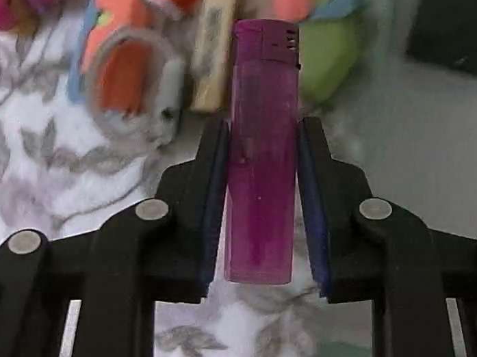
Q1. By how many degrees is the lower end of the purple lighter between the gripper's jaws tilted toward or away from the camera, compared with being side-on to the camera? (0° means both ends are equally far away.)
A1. 1° away from the camera

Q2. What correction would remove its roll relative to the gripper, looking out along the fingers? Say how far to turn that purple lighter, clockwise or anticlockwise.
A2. turn it 1° anticlockwise

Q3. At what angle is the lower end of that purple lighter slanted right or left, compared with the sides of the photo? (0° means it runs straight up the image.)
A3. 1° left

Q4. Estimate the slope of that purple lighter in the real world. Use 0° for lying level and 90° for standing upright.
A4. 8°

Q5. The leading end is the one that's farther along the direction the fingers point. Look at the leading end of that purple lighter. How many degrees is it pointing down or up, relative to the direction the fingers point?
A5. 58° up

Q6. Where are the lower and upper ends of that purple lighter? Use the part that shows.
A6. <260, 283> and <264, 19>

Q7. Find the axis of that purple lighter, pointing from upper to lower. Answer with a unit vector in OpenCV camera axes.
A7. [-0.02, 1.00, 0.09]

